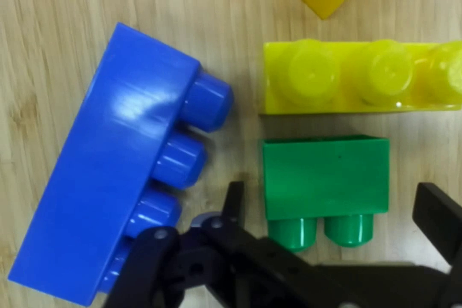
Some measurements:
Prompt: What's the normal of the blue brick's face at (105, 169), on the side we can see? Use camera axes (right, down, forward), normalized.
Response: (-0.01, 0.15, -0.99)

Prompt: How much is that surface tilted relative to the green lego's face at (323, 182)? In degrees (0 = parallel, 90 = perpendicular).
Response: 2 degrees.

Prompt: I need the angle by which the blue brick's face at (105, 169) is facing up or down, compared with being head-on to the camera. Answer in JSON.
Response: {"direction": "down", "degrees": 12}

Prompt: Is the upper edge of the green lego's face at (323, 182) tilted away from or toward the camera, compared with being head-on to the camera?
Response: Toward.

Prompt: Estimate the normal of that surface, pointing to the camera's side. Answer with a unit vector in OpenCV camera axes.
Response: (-0.04, 0.15, -0.99)

